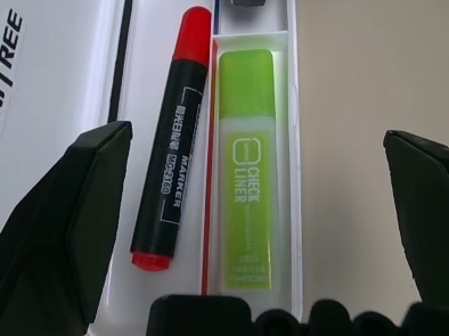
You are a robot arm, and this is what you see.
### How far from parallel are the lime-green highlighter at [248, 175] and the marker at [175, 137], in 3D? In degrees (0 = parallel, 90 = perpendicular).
8 deg

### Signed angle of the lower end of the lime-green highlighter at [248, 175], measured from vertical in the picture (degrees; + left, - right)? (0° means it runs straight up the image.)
-1

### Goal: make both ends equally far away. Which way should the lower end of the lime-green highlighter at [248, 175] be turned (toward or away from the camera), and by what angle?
turn it away from the camera by 16 deg

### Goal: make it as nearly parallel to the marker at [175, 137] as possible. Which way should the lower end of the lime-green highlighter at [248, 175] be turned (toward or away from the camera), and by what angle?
0 deg

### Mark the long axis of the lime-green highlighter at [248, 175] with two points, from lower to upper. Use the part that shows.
[250, 308] and [247, 49]

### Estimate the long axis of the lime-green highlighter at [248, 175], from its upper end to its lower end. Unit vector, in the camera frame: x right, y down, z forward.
x=-0.01, y=0.96, z=-0.27

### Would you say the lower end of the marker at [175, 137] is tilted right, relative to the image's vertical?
no

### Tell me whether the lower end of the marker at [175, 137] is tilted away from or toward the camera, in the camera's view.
toward

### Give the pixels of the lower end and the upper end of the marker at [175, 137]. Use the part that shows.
[148, 270] and [202, 7]

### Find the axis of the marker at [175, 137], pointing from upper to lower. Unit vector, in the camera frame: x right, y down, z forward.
x=-0.15, y=0.95, z=-0.27

